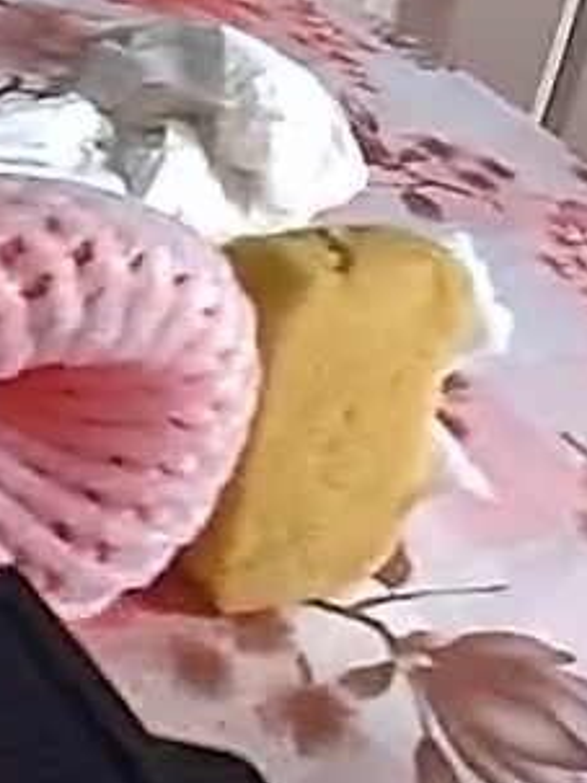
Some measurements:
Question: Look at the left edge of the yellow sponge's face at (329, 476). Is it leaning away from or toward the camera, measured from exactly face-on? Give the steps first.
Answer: Normal (right, down, forward): (0.56, 0.52, -0.64)
Result: toward the camera

